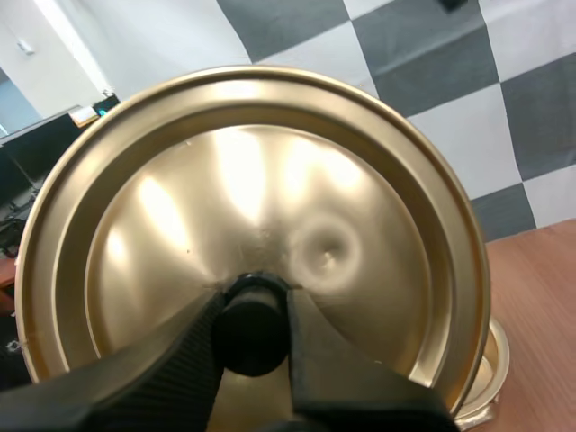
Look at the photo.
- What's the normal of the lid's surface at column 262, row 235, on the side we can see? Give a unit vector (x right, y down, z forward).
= x=-0.02, y=-0.01, z=-1.00
